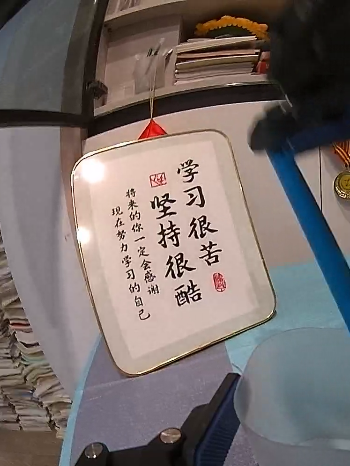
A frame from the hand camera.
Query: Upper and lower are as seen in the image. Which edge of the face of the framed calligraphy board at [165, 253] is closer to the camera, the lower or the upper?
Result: lower
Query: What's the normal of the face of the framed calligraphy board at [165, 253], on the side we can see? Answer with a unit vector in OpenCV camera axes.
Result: [0.09, -0.28, -0.96]
